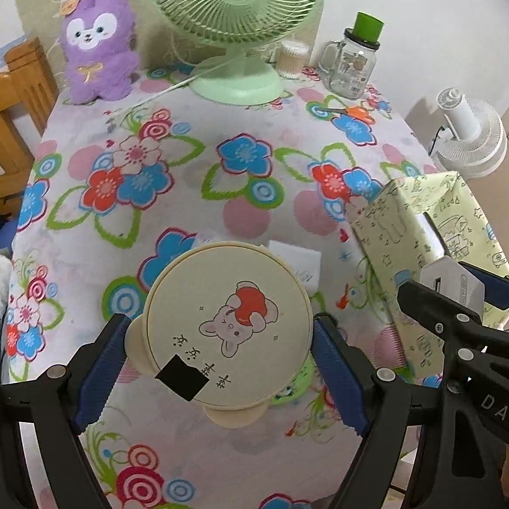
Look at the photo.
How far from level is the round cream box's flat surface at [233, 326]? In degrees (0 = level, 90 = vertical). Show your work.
Normal (right, down, forward): (0.21, -0.27, -0.94)
Up: (0.16, -0.40, -0.90)
Result: 8 deg
